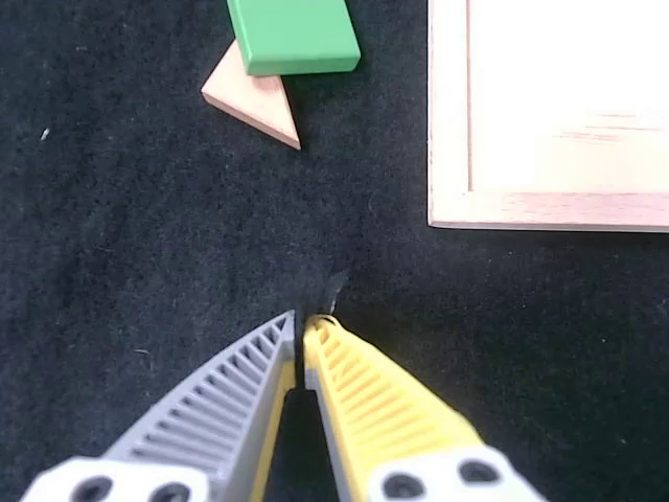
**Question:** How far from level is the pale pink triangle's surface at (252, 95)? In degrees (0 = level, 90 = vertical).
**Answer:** 3 degrees.

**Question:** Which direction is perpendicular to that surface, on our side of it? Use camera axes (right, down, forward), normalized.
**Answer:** x=-0.01, y=-0.05, z=-1.00

